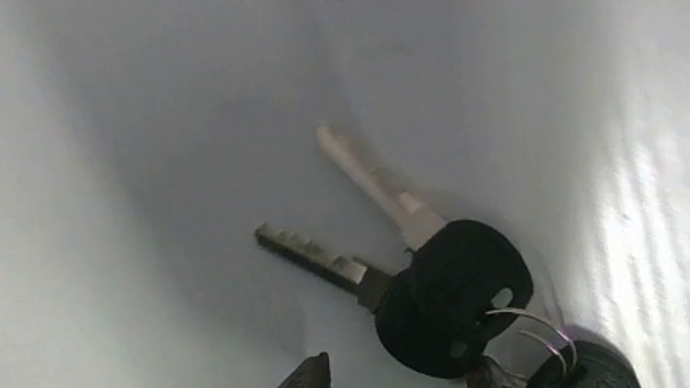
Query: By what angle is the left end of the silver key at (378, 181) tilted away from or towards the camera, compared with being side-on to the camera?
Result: 0 degrees
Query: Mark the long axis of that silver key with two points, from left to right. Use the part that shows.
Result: (320, 126) and (434, 235)
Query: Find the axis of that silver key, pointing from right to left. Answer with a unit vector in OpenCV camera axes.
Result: [-0.73, -0.69, 0.02]
